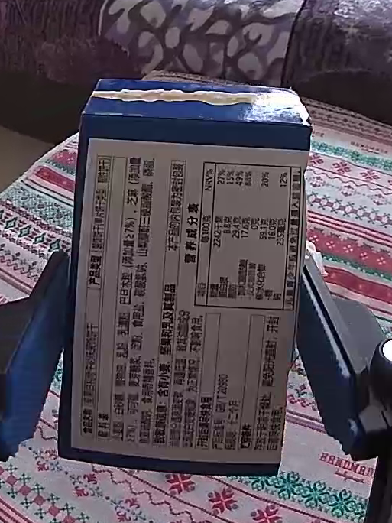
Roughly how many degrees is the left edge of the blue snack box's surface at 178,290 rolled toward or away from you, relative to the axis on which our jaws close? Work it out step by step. Normal (right, down, forward): x=0.00, y=0.03, z=-1.00
Line between the fingertips: x=1.00, y=0.00, z=0.05
Result: 3° away from me
